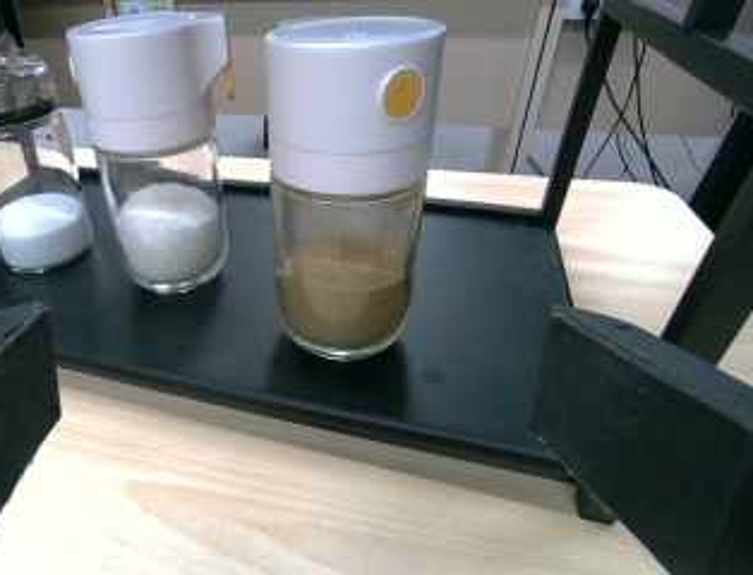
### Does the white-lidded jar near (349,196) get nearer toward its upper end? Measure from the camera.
yes

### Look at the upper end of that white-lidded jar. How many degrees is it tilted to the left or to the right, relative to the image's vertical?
2 degrees right

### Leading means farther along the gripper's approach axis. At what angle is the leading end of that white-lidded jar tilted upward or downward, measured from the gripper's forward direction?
73 degrees down

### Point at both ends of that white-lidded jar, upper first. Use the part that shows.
(354,16) and (344,359)

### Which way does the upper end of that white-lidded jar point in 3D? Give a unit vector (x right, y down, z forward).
(0.06, -0.82, -0.57)

